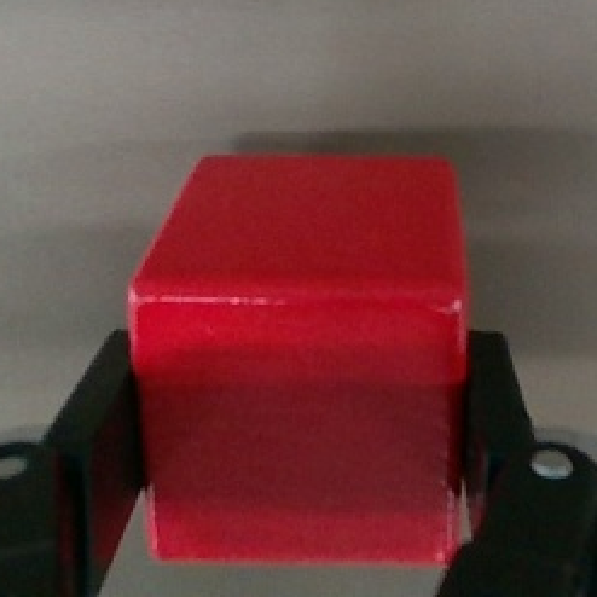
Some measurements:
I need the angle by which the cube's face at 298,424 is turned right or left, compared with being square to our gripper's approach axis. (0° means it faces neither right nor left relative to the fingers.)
left by 2 deg
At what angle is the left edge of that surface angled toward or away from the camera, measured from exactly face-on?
away by 7 deg
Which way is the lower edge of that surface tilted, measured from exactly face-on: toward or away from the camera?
away
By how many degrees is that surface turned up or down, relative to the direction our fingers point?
down by 8 deg
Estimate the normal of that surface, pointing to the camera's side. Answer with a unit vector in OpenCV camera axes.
[-0.10, 0.49, -0.87]
